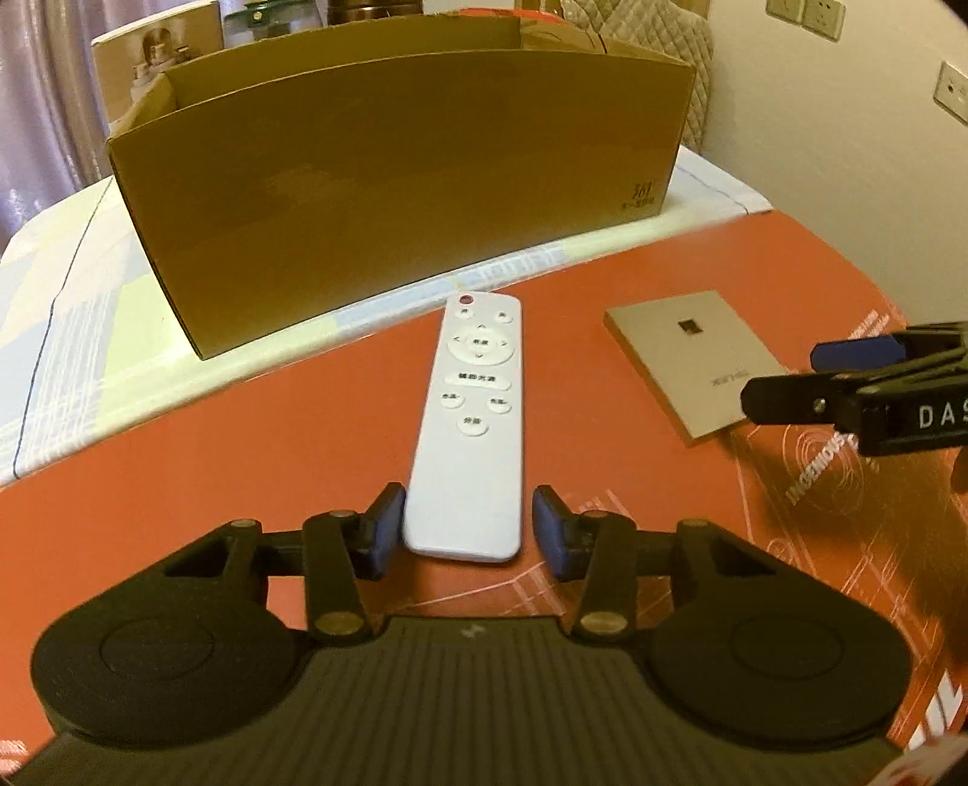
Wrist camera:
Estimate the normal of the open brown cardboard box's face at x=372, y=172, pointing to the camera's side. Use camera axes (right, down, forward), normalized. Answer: x=0.50, y=0.72, z=-0.48
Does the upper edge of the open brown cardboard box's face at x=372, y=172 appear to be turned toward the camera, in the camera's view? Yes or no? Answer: Yes
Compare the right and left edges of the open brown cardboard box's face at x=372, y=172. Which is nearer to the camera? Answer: The left edge
